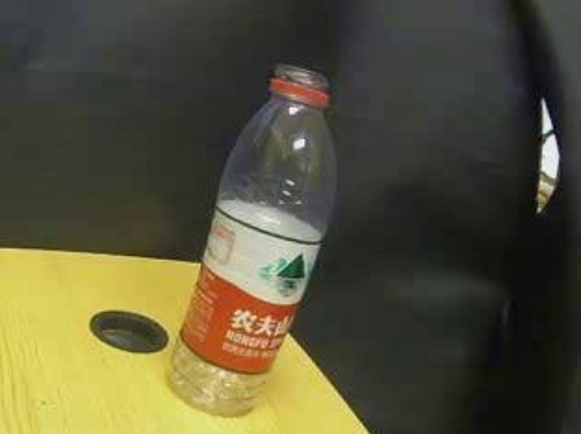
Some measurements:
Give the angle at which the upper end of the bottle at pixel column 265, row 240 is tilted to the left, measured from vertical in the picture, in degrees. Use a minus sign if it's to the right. -14
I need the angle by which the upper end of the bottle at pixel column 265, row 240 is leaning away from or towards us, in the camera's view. 7° towards
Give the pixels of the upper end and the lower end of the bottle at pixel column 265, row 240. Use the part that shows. column 295, row 67 and column 207, row 410
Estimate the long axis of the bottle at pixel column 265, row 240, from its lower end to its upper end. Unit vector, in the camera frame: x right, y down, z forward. x=0.27, y=-0.96, z=-0.05
